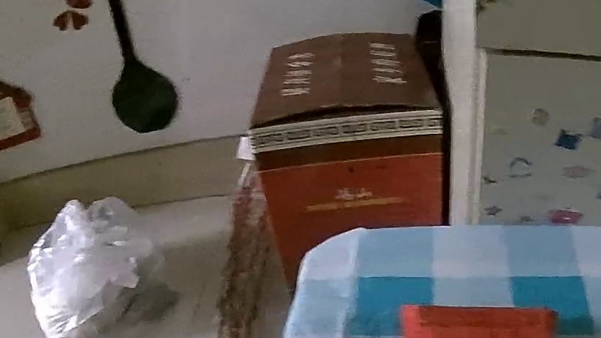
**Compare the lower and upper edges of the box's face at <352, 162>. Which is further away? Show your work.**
Normal (right, down, forward): x=-0.07, y=0.50, z=-0.86
Result: lower

